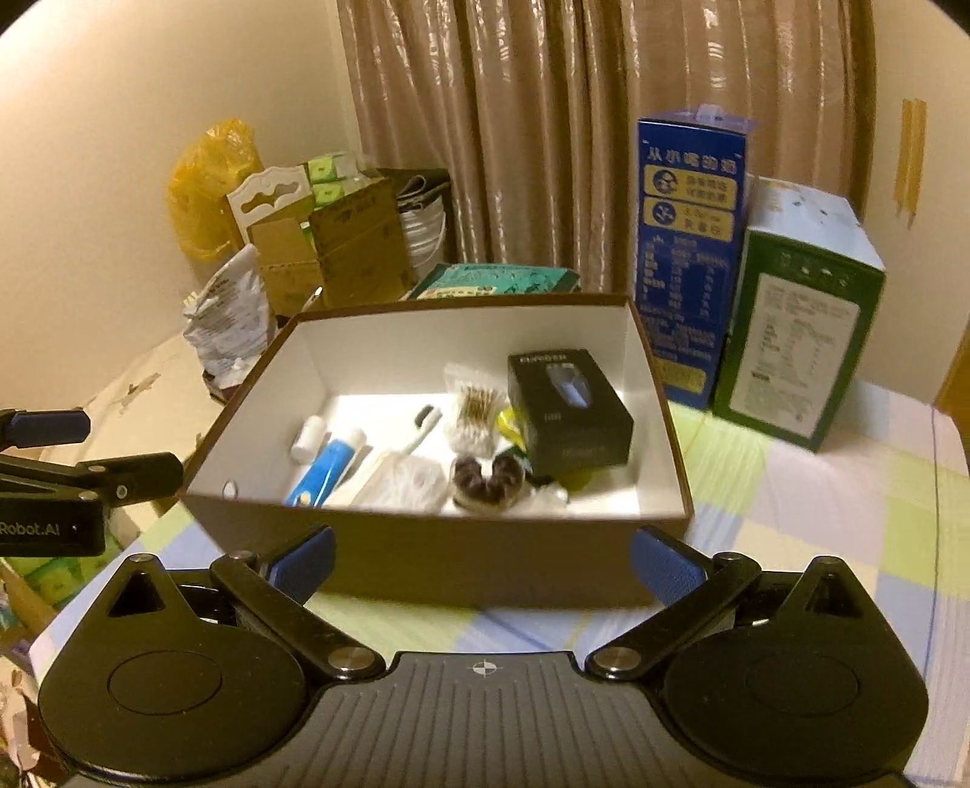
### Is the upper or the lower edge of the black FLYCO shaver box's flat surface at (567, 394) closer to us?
Lower

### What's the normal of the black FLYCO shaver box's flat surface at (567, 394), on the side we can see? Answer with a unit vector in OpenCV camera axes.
x=-0.07, y=-0.83, z=-0.55

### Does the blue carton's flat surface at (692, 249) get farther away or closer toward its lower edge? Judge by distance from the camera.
Farther away

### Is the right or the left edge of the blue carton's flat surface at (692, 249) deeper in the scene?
Left

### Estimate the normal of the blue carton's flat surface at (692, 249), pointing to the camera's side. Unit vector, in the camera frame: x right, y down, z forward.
x=-0.55, y=0.58, z=-0.60

